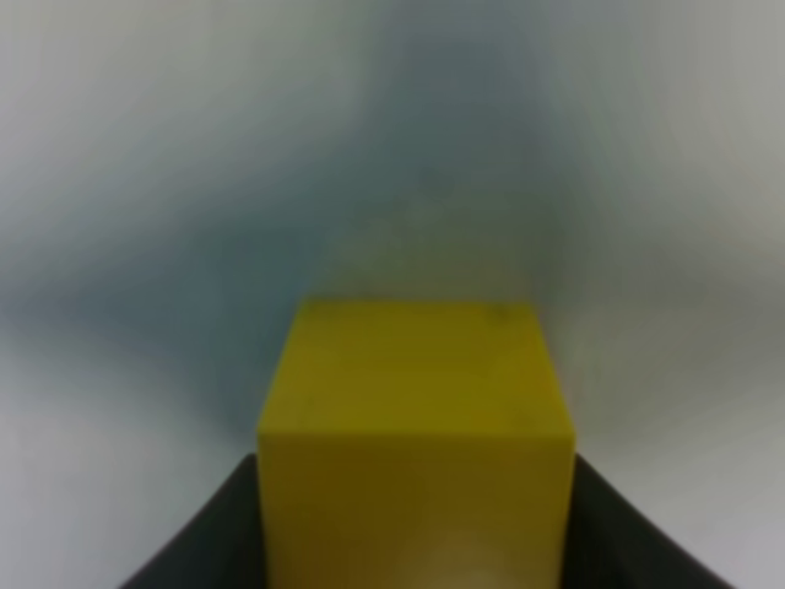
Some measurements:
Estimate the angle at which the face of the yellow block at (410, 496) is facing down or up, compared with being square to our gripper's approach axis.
Up by 7 degrees

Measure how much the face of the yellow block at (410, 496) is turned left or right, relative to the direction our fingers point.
0 degrees

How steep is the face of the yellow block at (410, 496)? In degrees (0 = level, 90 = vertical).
9 degrees

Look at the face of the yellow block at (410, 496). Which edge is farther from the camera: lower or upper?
The lower edge

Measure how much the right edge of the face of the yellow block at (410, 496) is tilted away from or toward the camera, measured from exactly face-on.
Away from the camera by 1 degree

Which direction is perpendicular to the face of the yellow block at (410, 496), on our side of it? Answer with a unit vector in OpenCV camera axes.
[0.00, 0.28, -0.96]

